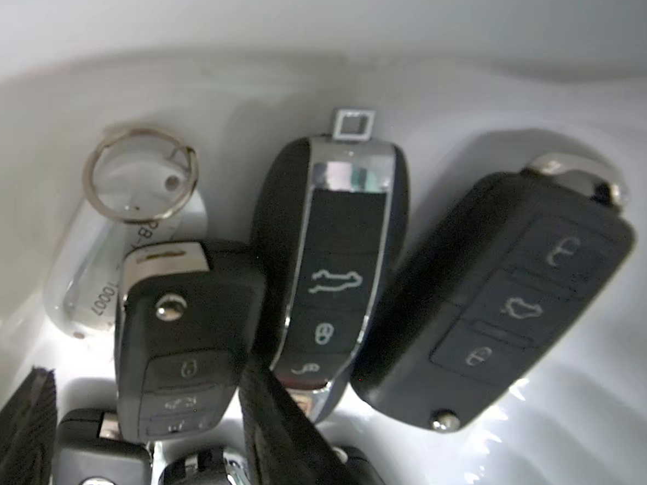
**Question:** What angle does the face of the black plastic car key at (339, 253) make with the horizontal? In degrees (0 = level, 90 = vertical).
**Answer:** 1°

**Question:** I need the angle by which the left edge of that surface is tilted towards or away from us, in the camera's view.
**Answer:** 24° towards

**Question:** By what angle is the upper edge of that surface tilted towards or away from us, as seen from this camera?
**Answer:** 22° towards

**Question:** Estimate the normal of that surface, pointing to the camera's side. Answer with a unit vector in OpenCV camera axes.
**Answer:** (0.36, 0.32, -0.88)

